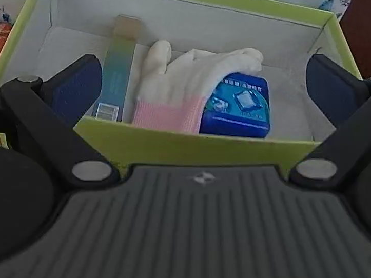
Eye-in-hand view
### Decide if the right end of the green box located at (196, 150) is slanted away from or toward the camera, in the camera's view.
away from the camera

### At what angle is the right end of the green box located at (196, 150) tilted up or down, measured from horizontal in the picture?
4° down

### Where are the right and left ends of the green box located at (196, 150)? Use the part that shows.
(317, 152) and (75, 136)

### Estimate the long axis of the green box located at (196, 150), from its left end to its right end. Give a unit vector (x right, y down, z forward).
[0.99, 0.08, 0.14]

